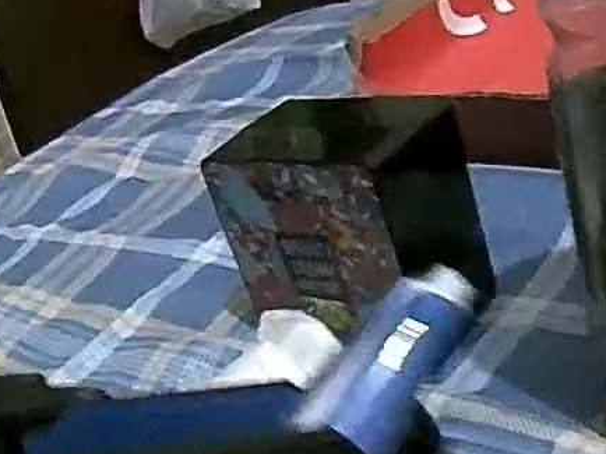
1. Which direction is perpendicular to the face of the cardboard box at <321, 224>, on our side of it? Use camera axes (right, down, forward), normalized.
(-0.62, 0.51, -0.60)
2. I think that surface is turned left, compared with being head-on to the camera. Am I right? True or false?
True
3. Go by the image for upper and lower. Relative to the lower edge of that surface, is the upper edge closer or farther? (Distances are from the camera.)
Closer
